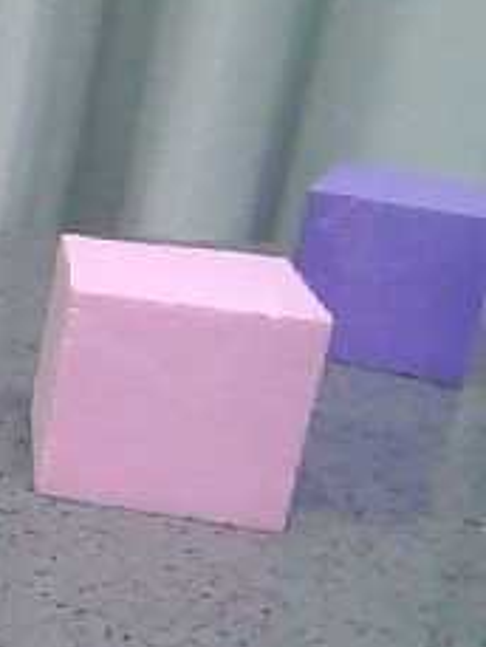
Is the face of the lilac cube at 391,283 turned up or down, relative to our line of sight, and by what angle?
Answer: Down by 14°
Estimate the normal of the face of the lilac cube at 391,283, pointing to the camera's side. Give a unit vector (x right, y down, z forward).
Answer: [-0.19, 0.26, -0.95]
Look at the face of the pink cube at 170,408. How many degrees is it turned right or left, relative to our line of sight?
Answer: Right by 5°
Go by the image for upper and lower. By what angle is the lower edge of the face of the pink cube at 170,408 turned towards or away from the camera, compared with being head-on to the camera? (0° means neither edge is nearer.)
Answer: Away from the camera by 22°
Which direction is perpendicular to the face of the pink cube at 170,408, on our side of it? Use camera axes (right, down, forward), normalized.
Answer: [0.12, 0.32, -0.94]
